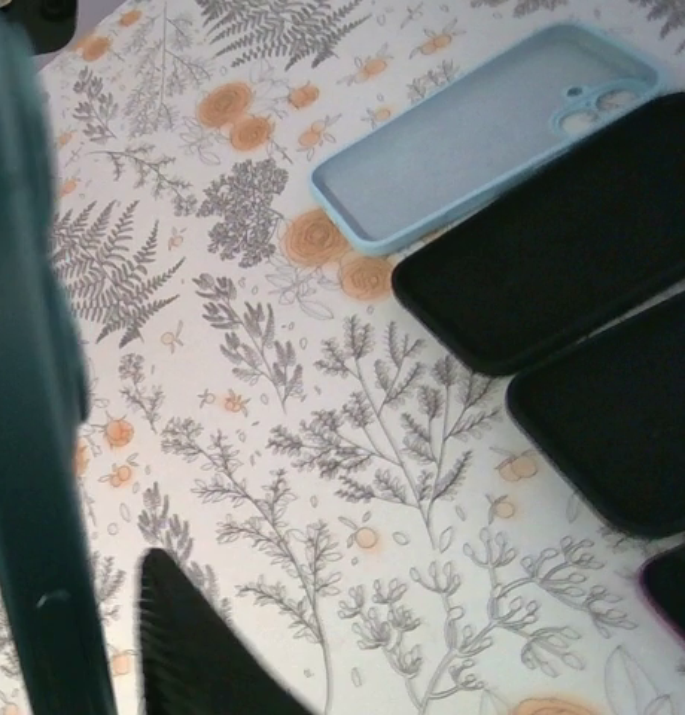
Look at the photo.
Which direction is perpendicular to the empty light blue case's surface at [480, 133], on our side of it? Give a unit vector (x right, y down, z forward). [-0.16, -0.45, -0.88]
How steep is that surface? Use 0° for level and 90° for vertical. 1 degree
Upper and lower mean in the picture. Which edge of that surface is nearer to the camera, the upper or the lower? the lower edge
